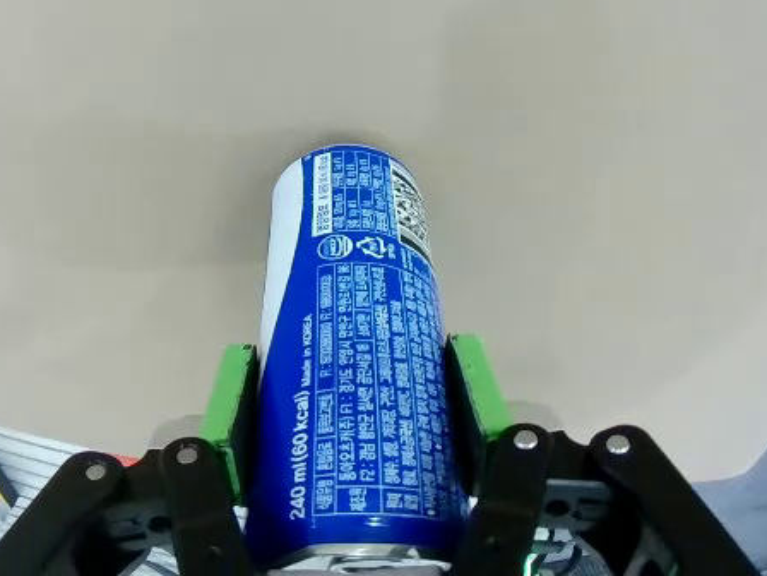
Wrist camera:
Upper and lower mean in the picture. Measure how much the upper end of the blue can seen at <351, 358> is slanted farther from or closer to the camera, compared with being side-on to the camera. 47° farther from the camera
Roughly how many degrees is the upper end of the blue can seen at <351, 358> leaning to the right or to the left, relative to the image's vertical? 1° to the right
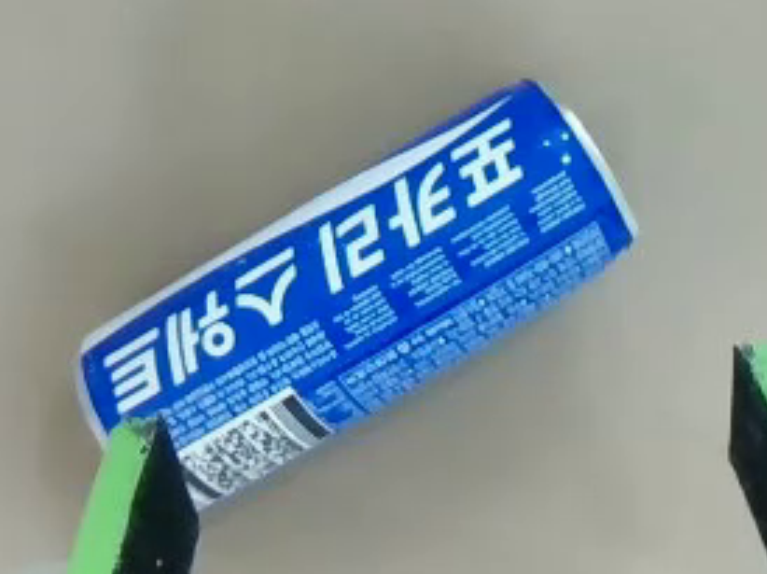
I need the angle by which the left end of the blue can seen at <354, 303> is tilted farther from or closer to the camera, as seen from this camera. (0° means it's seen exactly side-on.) 5° farther from the camera
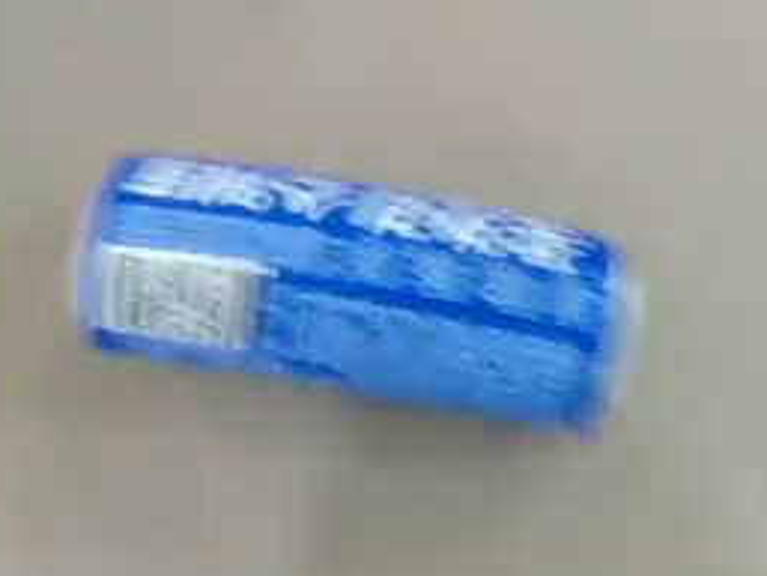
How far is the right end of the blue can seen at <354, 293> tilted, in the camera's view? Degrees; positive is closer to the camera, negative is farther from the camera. 1
